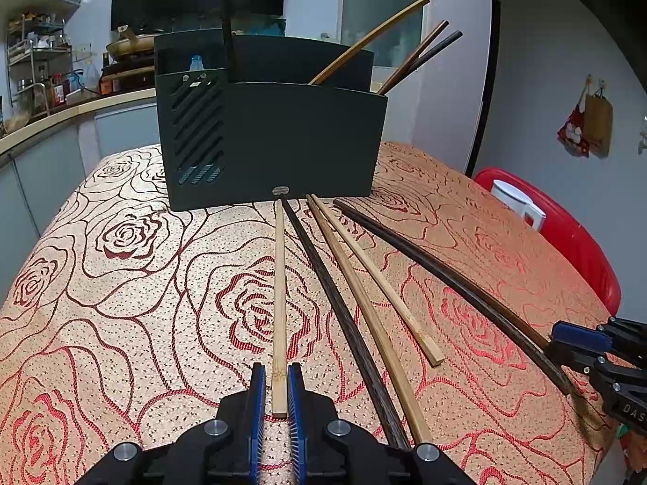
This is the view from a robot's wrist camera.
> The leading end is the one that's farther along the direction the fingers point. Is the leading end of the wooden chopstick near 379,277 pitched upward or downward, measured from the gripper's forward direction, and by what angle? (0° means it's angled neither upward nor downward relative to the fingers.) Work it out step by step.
Ends: upper 311,195; lower 439,364
Axis, lower to upper (right, down, forward): [-0.38, -0.54, 0.75]
Fingers: [-0.18, -0.06, 0.98]
Result: 30 deg upward.
